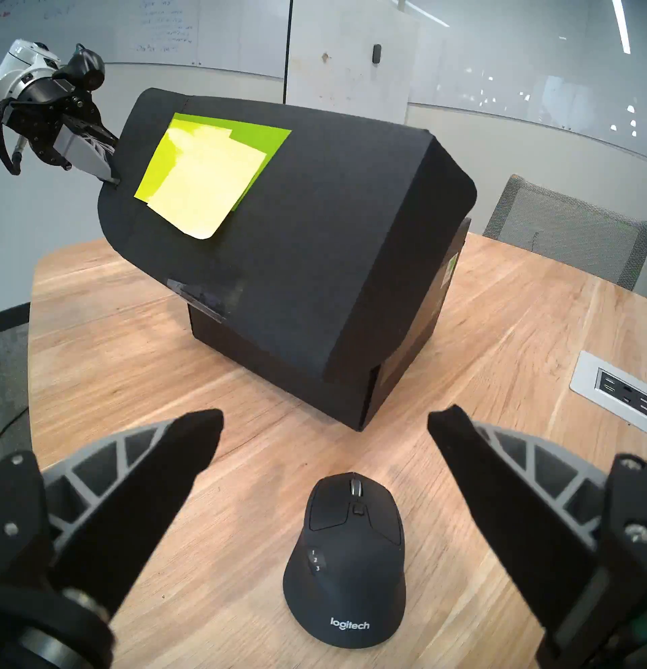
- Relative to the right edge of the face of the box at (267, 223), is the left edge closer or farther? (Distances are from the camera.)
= farther
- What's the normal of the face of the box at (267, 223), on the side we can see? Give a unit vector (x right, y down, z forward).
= [-0.44, -0.02, -0.90]
